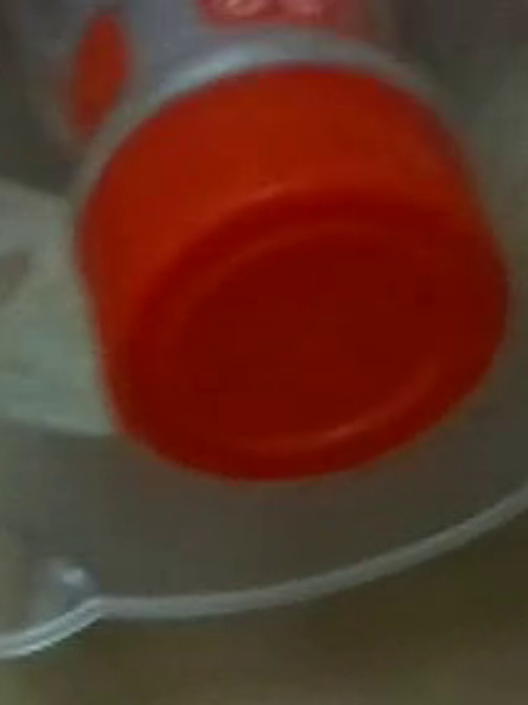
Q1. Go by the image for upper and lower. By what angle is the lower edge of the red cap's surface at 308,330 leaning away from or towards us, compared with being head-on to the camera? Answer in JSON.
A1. {"direction": "away", "degrees": 42}

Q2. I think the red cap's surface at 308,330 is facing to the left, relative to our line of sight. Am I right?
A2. no

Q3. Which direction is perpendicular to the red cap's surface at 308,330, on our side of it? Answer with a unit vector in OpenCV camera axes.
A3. (0.24, 0.65, -0.72)

